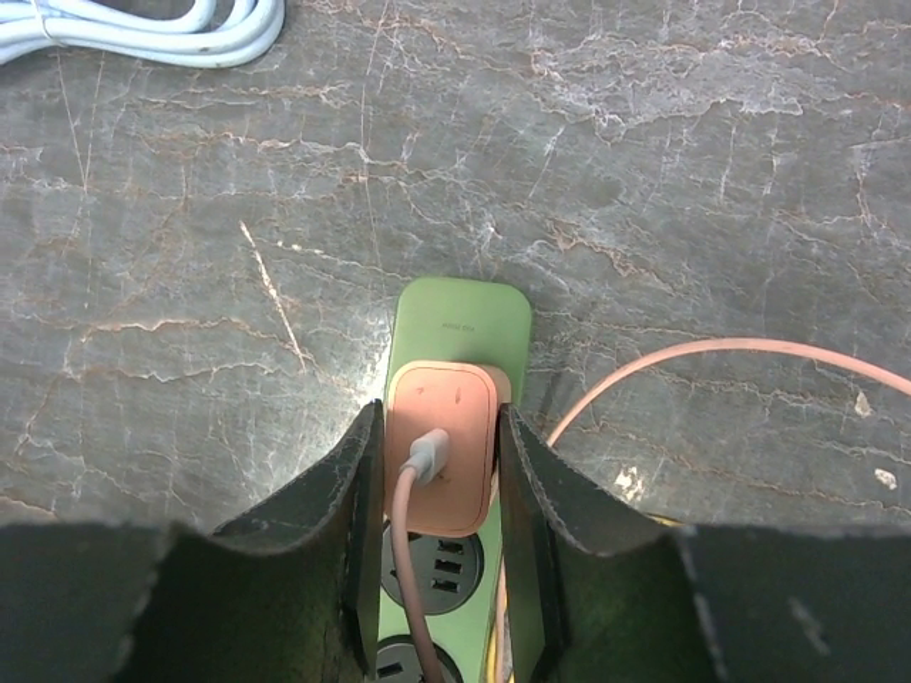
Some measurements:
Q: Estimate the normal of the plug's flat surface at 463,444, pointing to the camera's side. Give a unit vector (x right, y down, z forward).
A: x=-0.08, y=-0.06, z=-1.00
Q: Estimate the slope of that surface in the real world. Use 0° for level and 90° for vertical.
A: 5°
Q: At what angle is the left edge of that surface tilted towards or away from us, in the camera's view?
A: away from us by 4°
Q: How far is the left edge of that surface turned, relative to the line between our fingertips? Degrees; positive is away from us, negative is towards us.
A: 5
